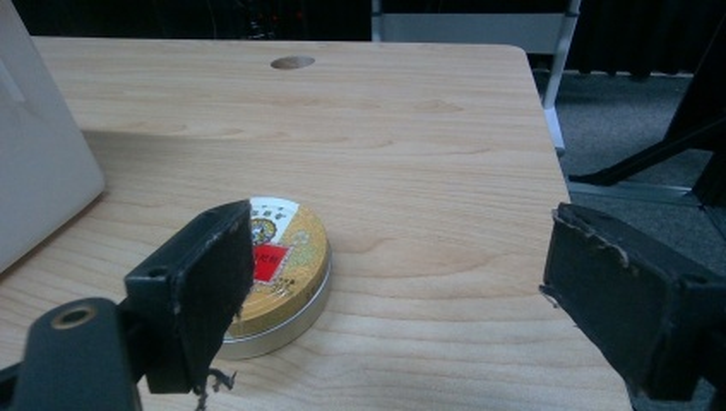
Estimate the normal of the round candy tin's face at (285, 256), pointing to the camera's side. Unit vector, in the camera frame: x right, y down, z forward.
(-0.06, -0.79, -0.62)
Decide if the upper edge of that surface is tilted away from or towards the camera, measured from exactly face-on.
away
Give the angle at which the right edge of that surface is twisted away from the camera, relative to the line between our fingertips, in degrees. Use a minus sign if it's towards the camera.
-4
